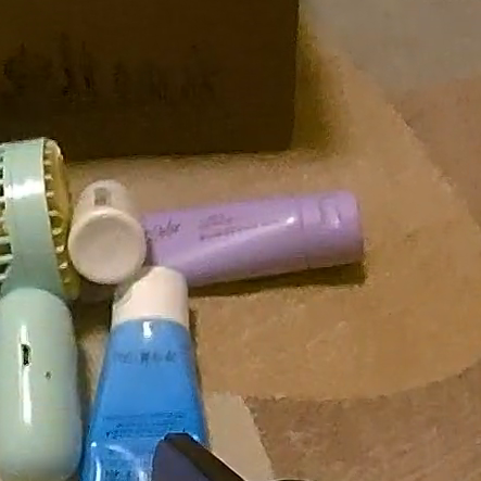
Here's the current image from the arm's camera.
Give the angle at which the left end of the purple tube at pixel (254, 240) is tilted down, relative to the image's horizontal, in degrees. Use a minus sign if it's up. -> 7
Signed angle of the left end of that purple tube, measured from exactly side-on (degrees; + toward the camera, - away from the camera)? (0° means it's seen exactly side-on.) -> -2
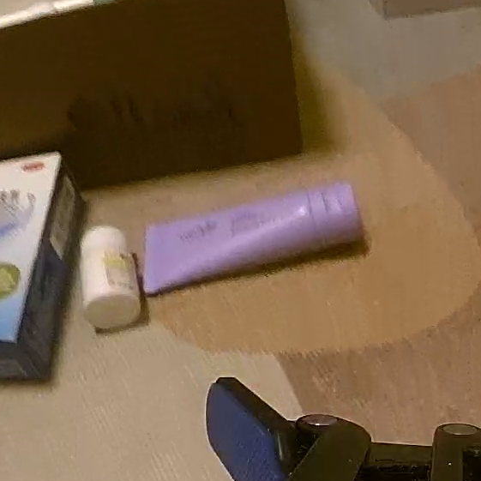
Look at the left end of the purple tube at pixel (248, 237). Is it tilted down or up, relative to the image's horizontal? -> Down.
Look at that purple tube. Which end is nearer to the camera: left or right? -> The right end.
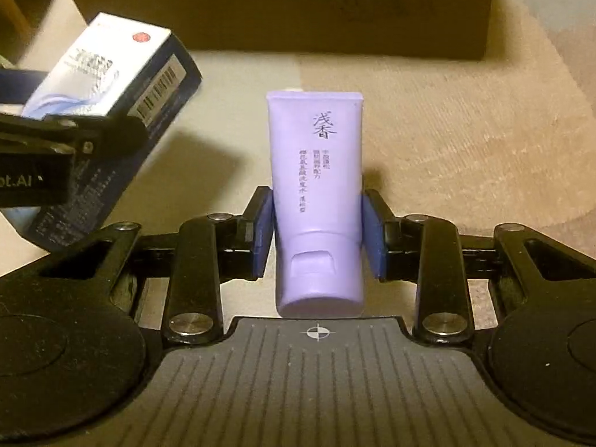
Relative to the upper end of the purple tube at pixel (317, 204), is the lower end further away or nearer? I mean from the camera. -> Nearer.
